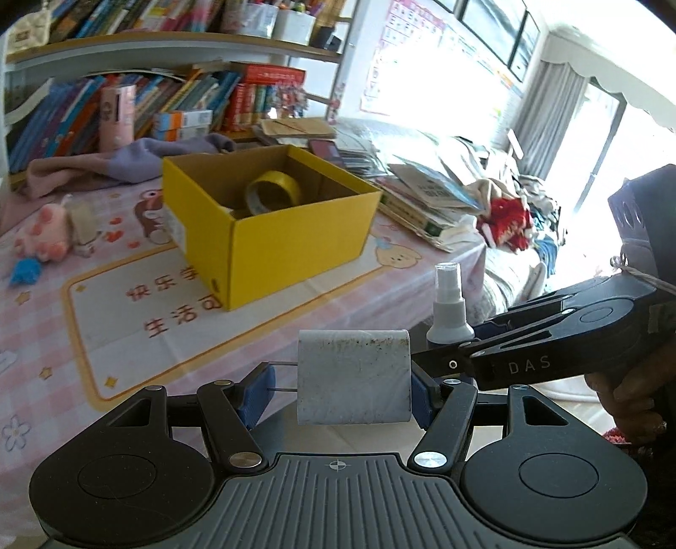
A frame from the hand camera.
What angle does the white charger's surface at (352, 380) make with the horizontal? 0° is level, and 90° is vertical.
39 deg
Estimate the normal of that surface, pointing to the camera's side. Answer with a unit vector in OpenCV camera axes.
(-0.02, -0.29, -0.96)
